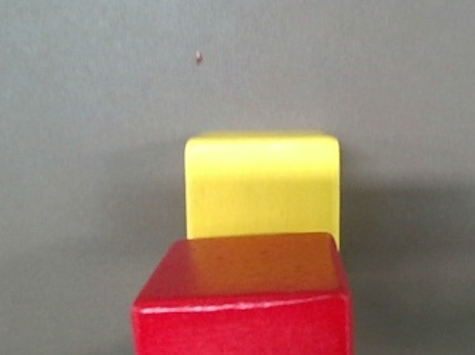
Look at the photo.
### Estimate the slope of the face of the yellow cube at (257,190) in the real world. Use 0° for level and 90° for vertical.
1°

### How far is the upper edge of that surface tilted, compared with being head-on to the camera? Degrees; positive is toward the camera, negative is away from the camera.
8

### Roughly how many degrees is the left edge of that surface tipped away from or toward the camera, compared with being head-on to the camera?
0°

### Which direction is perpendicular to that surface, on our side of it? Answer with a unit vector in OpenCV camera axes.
x=-0.04, y=0.12, z=-0.99

